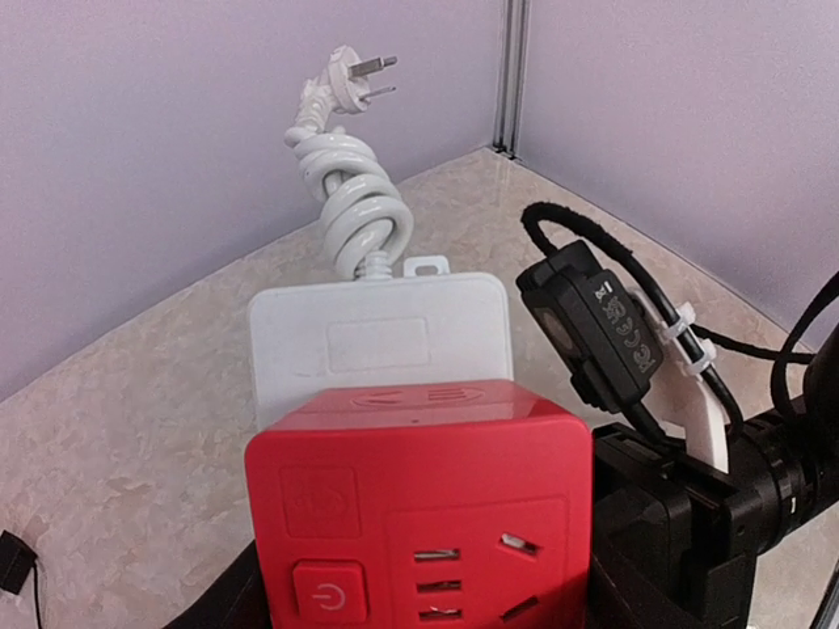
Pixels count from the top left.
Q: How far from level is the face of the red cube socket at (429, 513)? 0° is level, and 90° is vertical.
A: 38 degrees.
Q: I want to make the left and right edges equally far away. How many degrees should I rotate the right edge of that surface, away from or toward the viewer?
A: Turn it toward the viewer by 3 degrees.
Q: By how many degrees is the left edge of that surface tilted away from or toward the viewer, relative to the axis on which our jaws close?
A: Toward by 2 degrees.
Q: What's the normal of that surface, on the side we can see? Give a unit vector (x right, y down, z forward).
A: x=0.03, y=-0.09, z=-1.00
